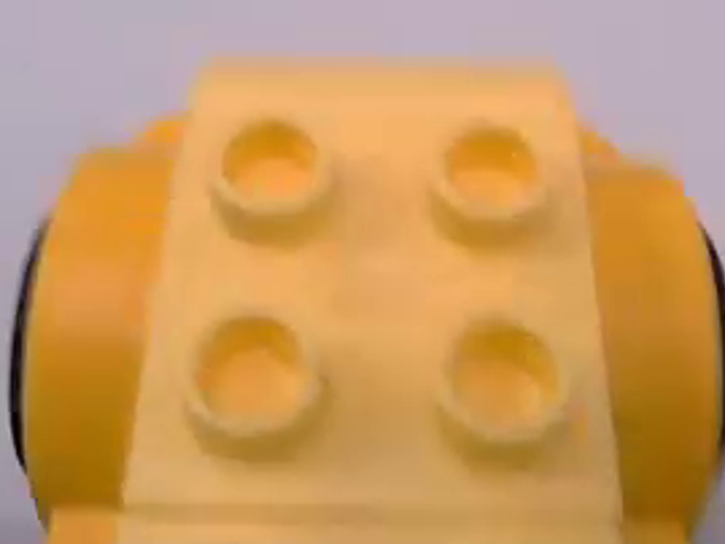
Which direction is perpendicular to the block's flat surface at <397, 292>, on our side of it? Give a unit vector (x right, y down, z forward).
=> [0.01, -0.47, -0.88]
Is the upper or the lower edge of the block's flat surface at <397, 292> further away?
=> Upper.
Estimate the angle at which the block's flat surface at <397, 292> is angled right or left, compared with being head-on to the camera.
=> Right by 2°.
